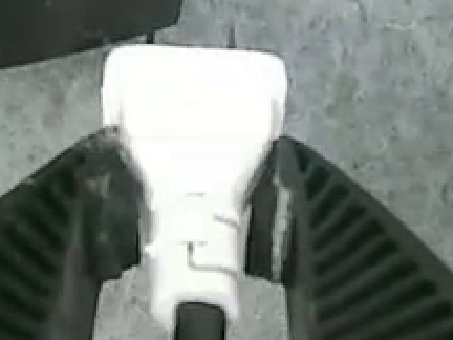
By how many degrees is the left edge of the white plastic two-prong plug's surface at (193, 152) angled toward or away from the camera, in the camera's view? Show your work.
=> Normal (right, down, forward): [-0.03, -0.02, -1.00]
Result: away by 4 degrees
